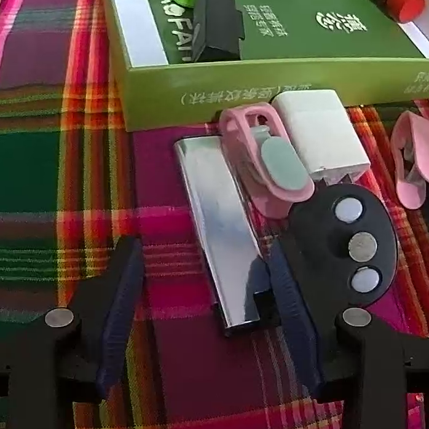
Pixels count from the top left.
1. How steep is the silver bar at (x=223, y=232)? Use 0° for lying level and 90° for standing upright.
2 deg.
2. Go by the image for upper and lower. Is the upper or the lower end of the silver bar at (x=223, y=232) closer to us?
The lower end.
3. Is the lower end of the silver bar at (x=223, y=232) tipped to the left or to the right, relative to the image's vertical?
To the right.
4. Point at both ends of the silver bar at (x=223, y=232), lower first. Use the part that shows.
(x=250, y=328) and (x=196, y=135)
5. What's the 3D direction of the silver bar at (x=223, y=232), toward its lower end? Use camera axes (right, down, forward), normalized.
[0.24, 0.88, -0.41]
